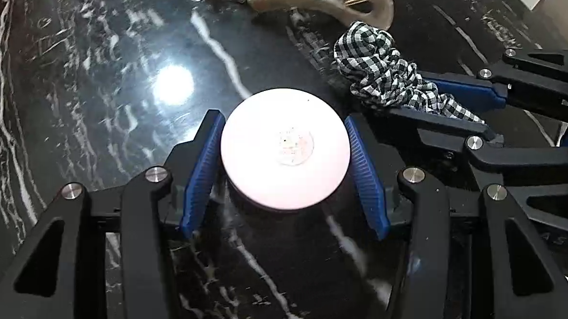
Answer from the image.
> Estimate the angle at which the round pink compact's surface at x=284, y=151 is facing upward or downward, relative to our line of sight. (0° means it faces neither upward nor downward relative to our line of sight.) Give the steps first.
Normal (right, down, forward): x=0.11, y=-0.21, z=-0.97
Result: 14 degrees up
